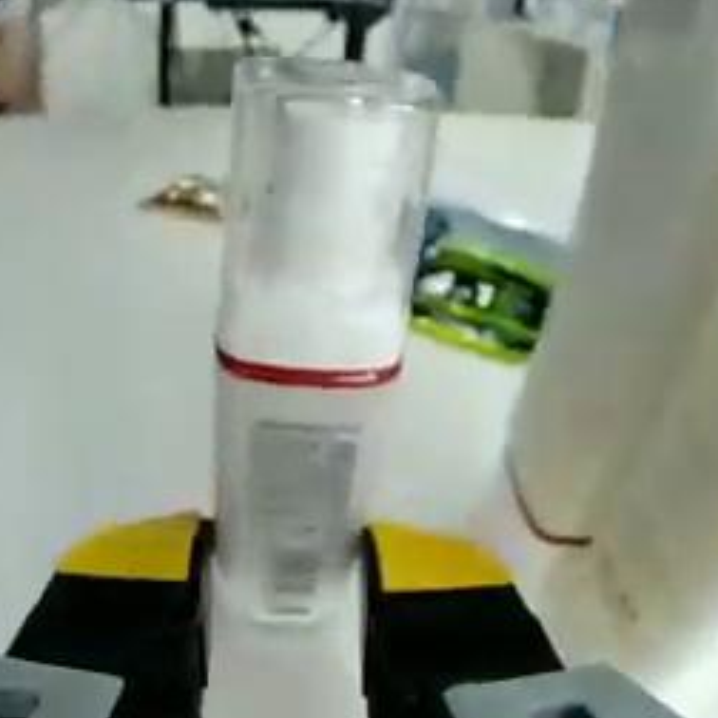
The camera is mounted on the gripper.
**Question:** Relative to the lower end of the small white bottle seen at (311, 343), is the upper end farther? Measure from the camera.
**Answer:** No

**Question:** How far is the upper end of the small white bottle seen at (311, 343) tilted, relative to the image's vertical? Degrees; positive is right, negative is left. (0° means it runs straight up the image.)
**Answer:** 6

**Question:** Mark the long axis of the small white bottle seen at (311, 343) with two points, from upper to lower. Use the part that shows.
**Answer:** (338, 62) and (279, 622)

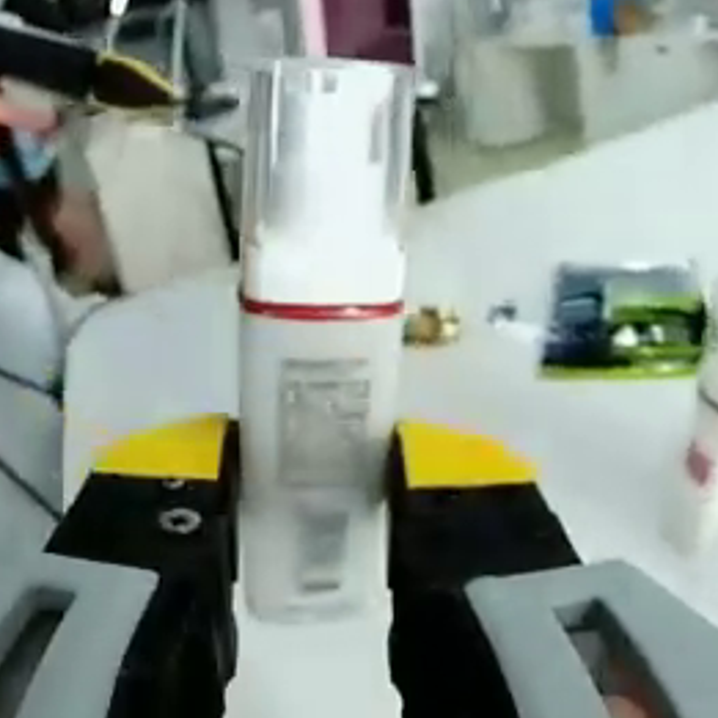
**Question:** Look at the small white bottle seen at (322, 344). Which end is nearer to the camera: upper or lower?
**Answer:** The upper end

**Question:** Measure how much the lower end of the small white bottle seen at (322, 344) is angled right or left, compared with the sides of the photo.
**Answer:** Left by 2°

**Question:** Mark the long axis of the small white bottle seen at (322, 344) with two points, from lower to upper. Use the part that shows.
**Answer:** (312, 623) and (331, 62)

